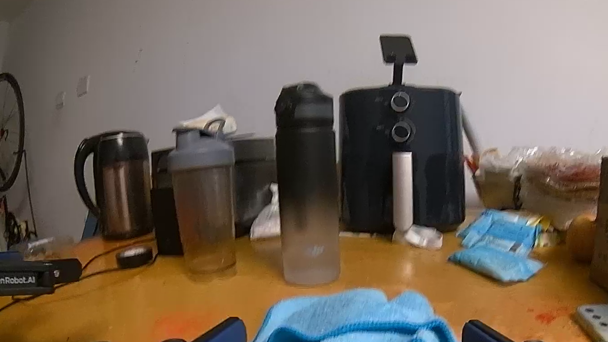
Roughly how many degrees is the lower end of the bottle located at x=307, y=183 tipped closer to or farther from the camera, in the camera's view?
7 degrees farther
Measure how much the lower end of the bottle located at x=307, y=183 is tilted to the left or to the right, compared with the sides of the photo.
4 degrees right
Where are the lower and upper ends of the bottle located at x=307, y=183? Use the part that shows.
x=315, y=284 and x=302, y=82
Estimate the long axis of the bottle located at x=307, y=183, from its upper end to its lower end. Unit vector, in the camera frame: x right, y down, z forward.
[0.07, 1.00, 0.07]
